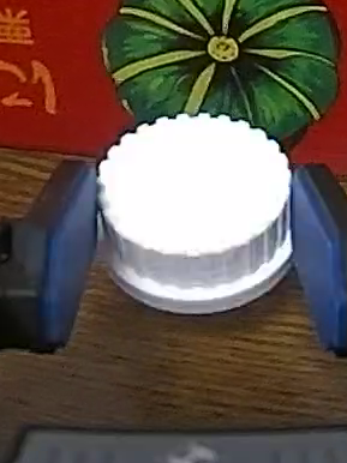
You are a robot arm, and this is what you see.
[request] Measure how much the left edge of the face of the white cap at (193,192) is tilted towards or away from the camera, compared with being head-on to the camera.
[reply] 4° away
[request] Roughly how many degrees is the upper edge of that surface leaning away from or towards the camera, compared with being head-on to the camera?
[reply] 40° away
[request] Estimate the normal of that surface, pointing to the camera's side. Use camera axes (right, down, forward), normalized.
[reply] (-0.07, -0.61, -0.79)
